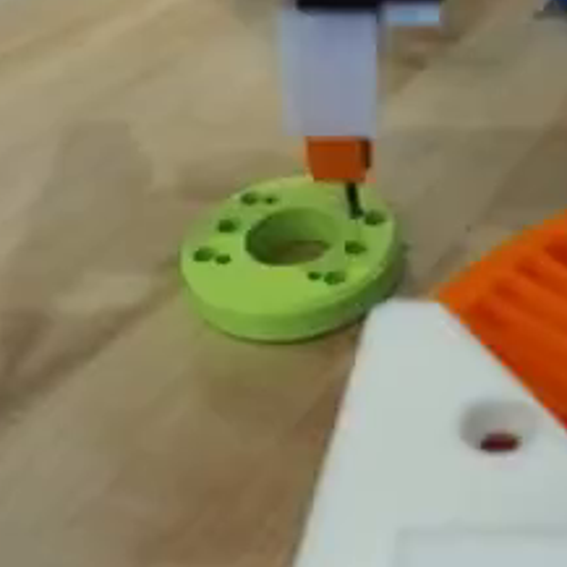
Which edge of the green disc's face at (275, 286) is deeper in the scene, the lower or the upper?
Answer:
Upper
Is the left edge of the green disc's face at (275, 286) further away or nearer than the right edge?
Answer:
Further away
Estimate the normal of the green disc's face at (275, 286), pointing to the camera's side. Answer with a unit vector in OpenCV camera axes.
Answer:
(-0.18, -0.72, -0.67)
